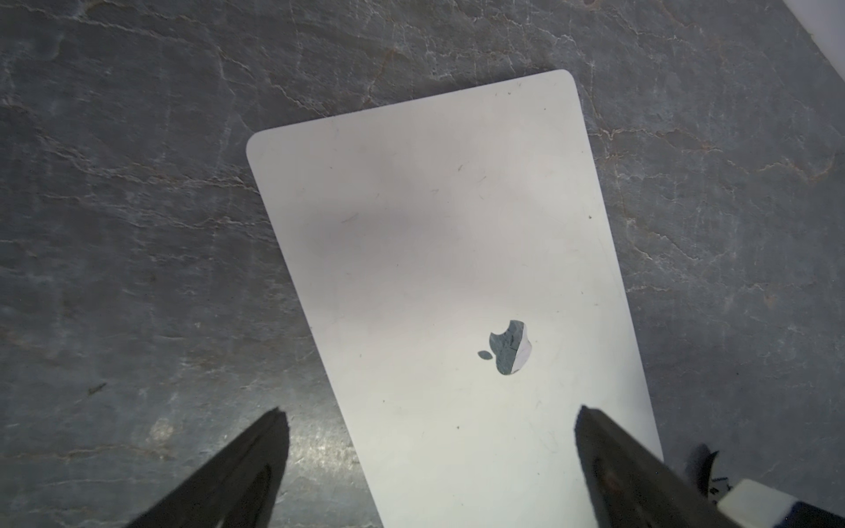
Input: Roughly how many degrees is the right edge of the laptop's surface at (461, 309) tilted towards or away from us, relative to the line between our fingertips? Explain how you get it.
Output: Normal (right, down, forward): (0.33, -0.03, -0.94)
Line between the fingertips: (1.00, 0.00, -0.01)
Result: away from us by 20°
